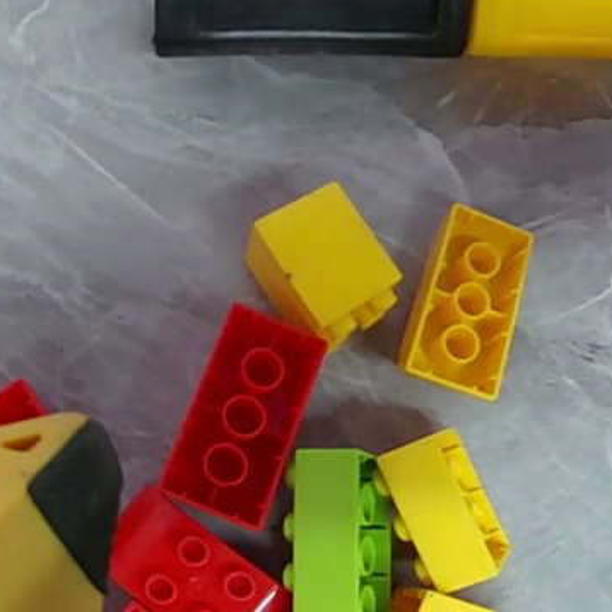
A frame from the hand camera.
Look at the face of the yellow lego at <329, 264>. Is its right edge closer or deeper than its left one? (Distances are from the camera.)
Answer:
Deeper.
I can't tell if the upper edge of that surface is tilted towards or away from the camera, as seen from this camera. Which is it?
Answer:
Away.
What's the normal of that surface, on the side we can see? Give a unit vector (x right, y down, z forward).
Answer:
[0.17, -0.28, -0.94]
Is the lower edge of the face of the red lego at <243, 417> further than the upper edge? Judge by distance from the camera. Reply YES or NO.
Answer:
NO
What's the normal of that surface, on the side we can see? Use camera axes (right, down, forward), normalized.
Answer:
[0.08, -0.35, -0.93]
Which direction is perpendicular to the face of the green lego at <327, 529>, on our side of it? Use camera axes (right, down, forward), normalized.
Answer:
[-0.31, -0.32, -0.90]
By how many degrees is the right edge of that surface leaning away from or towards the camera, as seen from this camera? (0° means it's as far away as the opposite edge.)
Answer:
17 deg towards.
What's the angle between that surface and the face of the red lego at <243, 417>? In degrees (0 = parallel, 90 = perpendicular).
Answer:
22 deg.
